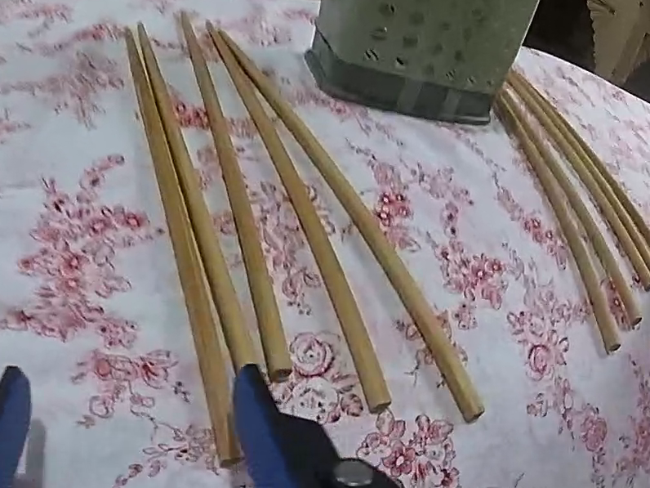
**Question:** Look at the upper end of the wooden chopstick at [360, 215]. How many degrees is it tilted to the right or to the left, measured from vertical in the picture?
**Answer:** Left by 34 deg.

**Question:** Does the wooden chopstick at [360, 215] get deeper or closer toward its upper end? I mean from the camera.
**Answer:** Deeper.

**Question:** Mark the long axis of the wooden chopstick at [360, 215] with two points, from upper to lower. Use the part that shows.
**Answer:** [216, 29] and [477, 418]

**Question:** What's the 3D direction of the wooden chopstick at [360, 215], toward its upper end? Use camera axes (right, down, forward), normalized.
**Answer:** x=-0.44, y=-0.73, z=0.52

